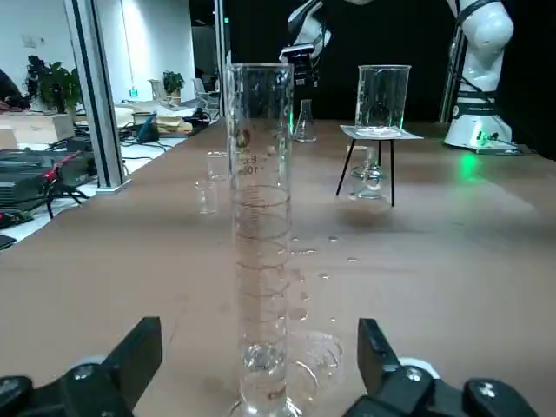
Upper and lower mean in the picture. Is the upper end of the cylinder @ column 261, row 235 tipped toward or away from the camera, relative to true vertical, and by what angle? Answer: 0 degrees
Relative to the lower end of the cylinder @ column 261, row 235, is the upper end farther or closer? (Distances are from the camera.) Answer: closer
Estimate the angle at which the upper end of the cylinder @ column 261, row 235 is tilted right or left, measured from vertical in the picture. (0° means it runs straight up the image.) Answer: left by 1 degree
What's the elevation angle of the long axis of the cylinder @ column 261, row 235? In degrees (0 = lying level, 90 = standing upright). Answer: 90 degrees
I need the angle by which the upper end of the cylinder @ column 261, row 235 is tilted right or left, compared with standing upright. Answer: 0 degrees
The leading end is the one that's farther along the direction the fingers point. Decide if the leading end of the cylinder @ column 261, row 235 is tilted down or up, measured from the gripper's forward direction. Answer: down
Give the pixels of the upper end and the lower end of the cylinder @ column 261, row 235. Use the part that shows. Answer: column 258, row 64 and column 264, row 416
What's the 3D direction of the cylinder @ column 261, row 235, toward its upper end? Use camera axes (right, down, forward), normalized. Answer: [0.01, -0.93, -0.38]
